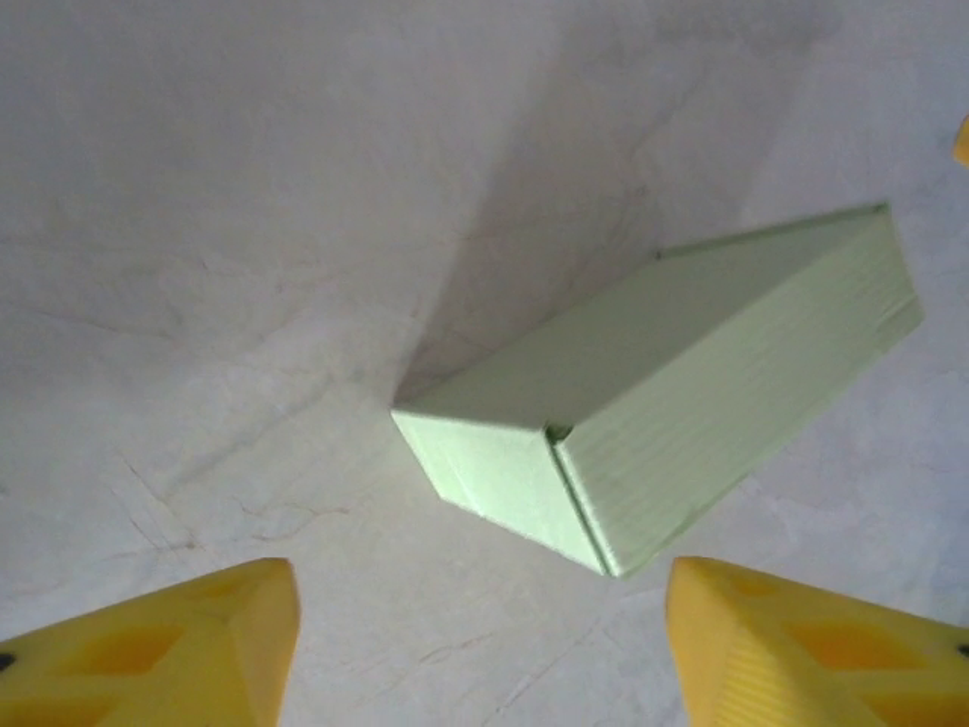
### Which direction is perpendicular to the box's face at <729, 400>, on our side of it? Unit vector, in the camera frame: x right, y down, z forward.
[0.44, -0.04, -0.90]

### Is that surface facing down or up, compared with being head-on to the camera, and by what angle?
0°

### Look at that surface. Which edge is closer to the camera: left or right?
Left

